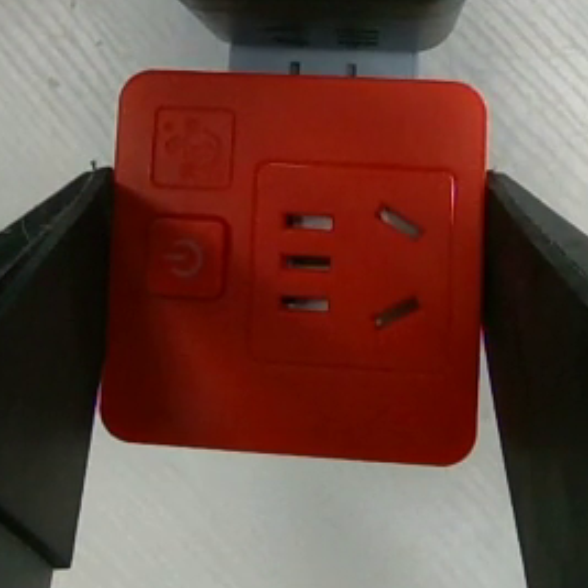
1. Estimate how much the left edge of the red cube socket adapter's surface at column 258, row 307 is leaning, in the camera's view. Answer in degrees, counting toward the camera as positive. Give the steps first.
Normal (right, down, forward): (-0.05, 0.11, -0.99)
Result: -5
